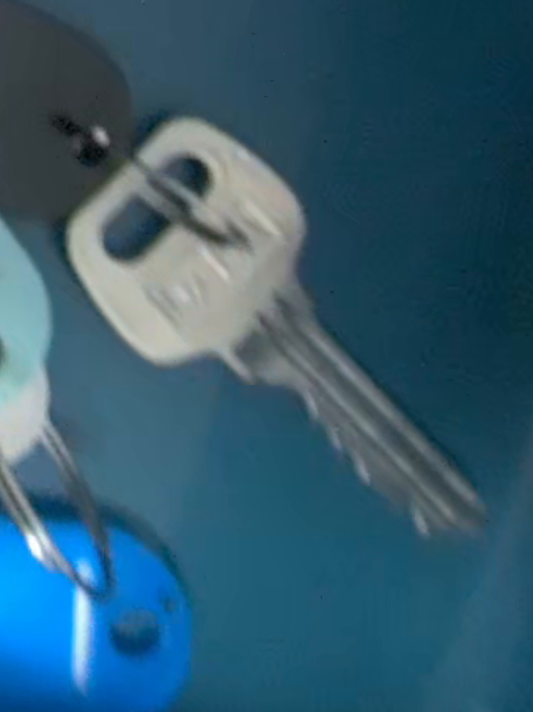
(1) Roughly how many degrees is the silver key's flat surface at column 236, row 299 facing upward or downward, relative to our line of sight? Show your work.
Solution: Normal (right, down, forward): x=0.52, y=0.36, z=-0.78
Result: down by 22°
